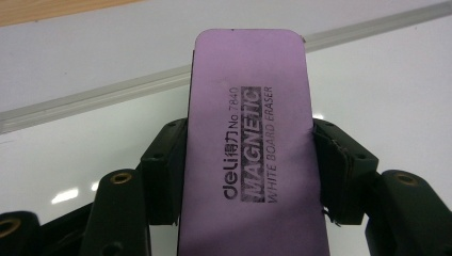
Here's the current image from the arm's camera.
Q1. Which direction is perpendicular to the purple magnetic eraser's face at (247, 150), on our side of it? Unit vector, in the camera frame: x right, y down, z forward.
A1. x=0.00, y=-0.35, z=-0.94

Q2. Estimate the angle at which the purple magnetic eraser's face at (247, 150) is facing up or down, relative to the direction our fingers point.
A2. 39 degrees up

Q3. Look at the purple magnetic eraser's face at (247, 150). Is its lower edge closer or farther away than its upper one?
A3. Closer

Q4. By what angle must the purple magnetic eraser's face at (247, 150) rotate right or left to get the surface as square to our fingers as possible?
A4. 0 degrees

